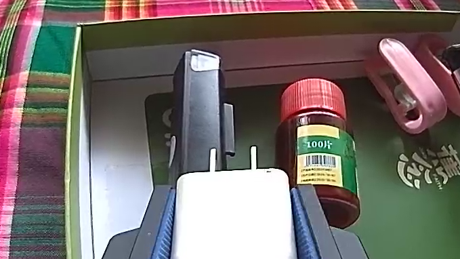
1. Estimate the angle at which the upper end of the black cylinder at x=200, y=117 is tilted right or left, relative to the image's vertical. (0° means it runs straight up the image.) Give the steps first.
Ends: upper x=200, y=50; lower x=200, y=185
Result: 0 degrees.
